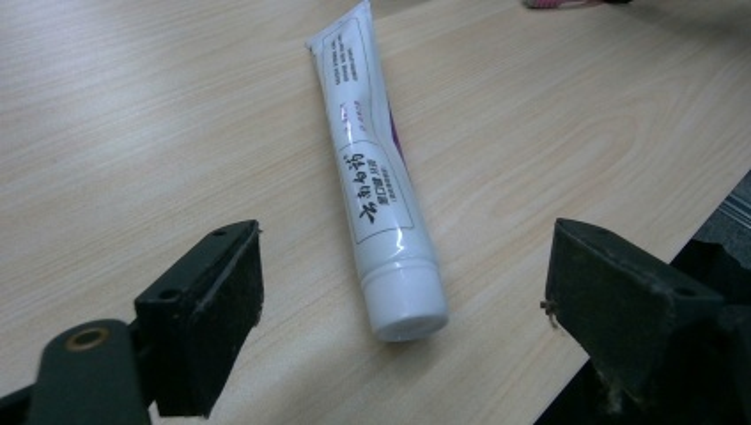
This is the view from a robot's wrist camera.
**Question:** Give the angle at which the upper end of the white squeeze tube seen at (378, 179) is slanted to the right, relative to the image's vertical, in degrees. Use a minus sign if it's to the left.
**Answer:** -14

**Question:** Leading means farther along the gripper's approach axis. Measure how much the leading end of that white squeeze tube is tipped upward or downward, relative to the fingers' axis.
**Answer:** 37° up

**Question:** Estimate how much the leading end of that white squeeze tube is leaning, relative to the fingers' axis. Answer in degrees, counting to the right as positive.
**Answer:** -13

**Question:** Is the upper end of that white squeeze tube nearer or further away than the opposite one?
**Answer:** further away

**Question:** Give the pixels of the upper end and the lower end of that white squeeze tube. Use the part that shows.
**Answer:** (337, 9) and (416, 338)

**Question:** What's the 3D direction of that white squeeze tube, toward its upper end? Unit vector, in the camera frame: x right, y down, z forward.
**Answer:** x=-0.18, y=-0.80, z=0.57

